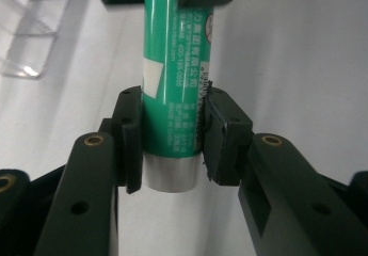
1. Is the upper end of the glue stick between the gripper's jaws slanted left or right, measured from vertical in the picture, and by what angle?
4° right
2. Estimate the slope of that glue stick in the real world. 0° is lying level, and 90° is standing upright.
29°
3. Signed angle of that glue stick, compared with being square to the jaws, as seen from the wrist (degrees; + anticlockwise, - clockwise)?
-3
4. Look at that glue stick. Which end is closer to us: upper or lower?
upper
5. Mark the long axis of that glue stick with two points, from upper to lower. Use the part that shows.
183,0 and 169,191
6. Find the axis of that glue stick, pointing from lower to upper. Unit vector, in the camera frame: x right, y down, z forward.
(0.08, -0.96, -0.27)
